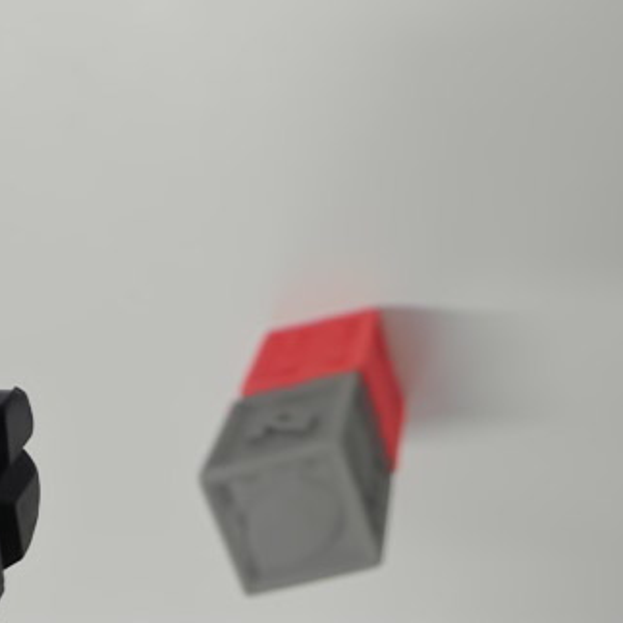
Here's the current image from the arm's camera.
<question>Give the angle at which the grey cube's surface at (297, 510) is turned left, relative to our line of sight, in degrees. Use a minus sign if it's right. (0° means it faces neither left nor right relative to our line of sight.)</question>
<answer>10</answer>
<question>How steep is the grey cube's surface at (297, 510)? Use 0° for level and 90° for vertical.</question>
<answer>4 deg</answer>
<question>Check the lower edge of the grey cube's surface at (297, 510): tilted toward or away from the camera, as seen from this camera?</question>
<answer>away from the camera</answer>
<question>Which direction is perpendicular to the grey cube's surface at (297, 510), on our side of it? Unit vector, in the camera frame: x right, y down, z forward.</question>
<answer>x=-0.15, y=0.36, z=-0.92</answer>
